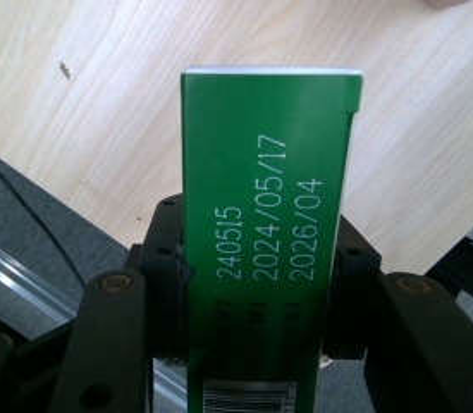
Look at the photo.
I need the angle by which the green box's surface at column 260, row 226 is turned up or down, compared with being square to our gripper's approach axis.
1 deg down
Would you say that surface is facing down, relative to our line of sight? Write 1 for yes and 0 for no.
1
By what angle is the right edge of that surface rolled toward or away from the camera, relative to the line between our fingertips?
3 deg toward
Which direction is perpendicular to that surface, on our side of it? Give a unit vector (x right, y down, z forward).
(0.02, 0.32, -0.95)
